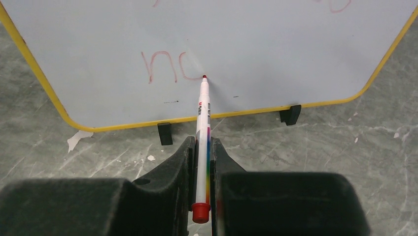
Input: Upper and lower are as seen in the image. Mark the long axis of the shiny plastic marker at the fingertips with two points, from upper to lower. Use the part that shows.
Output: [204, 75] and [202, 223]
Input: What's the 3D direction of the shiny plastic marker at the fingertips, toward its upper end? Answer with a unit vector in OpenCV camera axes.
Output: x=0.00, y=-0.65, z=0.76
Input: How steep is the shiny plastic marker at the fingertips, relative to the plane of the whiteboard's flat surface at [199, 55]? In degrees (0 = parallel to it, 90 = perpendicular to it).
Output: 80 degrees
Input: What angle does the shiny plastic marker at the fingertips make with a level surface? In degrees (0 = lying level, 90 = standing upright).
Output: 40 degrees
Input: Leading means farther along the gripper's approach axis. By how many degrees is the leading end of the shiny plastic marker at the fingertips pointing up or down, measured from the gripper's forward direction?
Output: Down by 9 degrees
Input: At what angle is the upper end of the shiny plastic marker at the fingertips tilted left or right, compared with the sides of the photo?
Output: Right by 1 degree
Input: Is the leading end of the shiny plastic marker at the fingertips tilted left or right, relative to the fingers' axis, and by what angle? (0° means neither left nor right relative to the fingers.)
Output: Left by 1 degree
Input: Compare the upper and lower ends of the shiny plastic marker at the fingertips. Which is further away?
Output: Upper
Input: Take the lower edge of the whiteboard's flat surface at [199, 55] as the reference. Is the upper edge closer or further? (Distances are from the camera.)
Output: Closer
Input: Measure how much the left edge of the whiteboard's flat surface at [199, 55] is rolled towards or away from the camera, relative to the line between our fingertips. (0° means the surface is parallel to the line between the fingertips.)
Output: Towards by 11 degrees
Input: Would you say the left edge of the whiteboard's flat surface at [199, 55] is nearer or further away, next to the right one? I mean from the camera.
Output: Nearer
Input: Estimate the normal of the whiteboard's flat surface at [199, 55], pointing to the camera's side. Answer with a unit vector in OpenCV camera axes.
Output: x=0.17, y=0.68, z=-0.71
